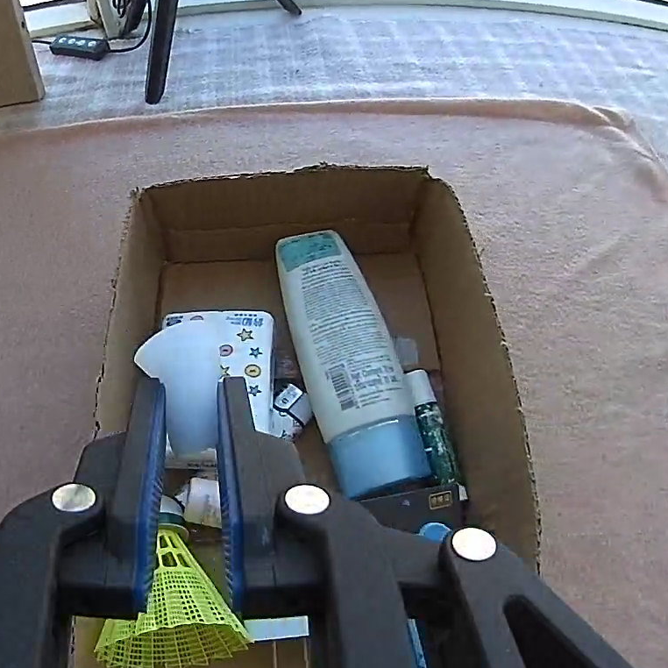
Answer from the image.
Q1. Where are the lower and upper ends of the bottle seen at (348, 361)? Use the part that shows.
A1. (387, 493) and (303, 231)

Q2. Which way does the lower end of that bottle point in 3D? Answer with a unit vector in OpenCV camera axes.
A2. x=0.29, y=0.87, z=-0.39

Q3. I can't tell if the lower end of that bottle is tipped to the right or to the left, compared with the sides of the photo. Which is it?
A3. to the right

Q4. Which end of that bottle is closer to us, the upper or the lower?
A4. the lower end

